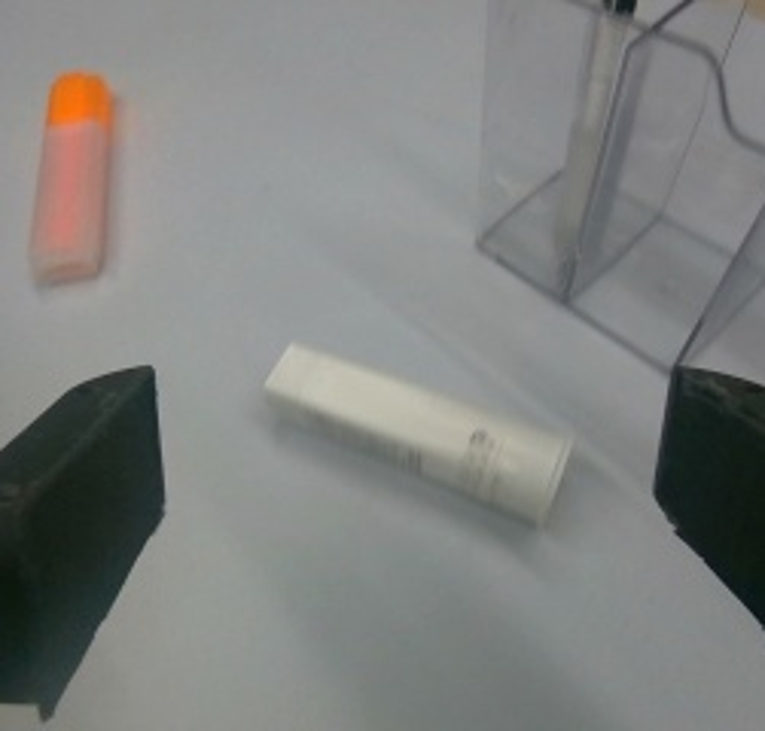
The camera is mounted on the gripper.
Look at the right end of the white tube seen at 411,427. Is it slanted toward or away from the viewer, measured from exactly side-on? toward the viewer
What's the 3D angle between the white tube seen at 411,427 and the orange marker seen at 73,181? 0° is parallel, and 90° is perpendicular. 52 deg
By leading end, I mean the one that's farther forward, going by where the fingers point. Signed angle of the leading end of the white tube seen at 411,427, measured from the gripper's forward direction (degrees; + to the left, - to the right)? 62
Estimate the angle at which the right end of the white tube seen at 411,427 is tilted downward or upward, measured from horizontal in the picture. downward by 23 deg
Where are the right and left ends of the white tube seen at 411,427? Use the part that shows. 558,488 and 272,369
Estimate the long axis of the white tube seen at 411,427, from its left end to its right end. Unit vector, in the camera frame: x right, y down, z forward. (0.88, 0.34, -0.34)
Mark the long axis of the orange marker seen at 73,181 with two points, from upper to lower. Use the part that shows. 83,72 and 63,284
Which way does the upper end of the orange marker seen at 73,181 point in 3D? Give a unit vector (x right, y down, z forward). (-0.18, -0.84, 0.51)
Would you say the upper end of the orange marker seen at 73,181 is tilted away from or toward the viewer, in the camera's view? away from the viewer
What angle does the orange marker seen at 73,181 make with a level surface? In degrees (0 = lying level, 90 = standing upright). 2 deg
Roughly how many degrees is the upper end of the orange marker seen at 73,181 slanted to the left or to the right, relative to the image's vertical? to the right by 5 deg
